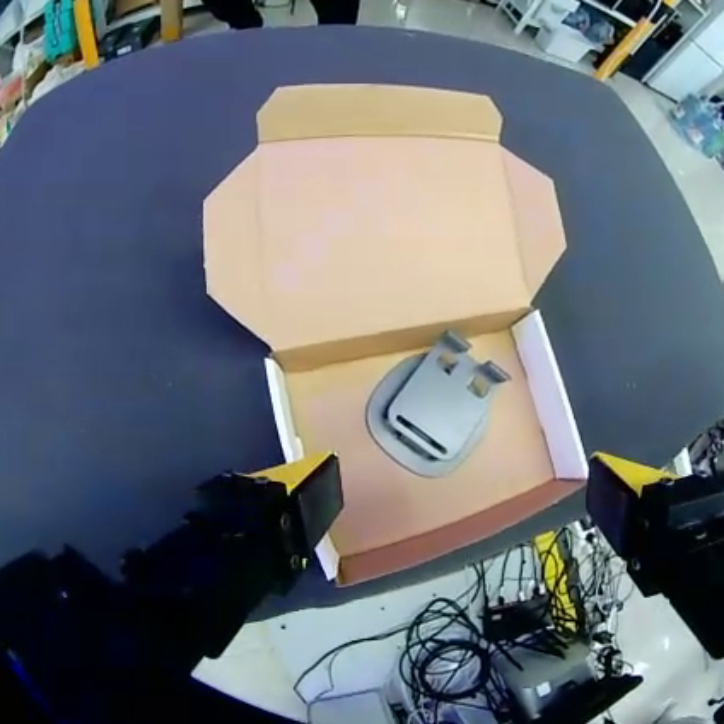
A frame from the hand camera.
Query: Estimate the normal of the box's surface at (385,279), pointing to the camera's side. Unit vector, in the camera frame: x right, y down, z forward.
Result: (0.18, 0.05, -0.98)
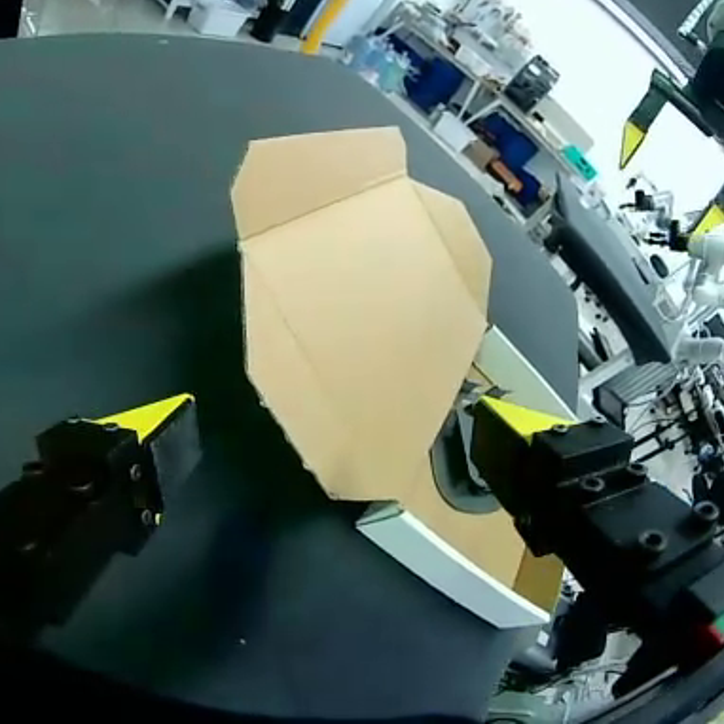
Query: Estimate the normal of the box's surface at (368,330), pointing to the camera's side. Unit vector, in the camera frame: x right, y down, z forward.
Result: (0.75, -0.23, -0.62)
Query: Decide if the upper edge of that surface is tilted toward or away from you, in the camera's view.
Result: away
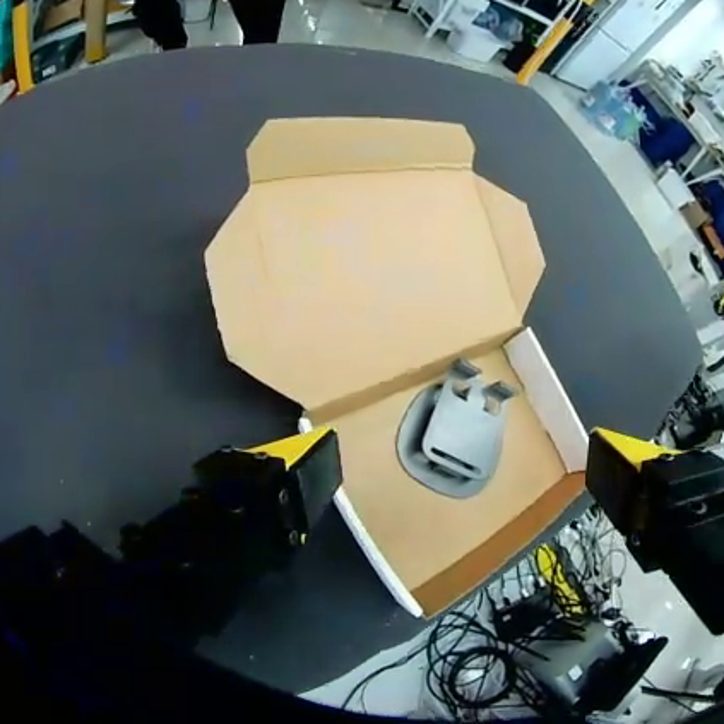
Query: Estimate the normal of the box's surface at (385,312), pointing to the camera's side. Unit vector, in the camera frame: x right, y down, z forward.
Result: (0.37, -0.04, -0.93)
